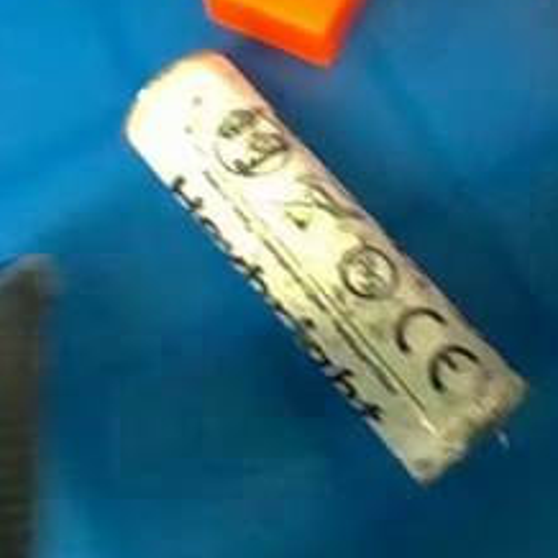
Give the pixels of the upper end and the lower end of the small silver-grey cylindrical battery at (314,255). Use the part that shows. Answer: (156,77) and (478,441)
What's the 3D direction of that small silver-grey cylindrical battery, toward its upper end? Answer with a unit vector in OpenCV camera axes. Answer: (-0.65, -0.75, 0.15)
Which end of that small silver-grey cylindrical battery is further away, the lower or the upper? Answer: the upper end
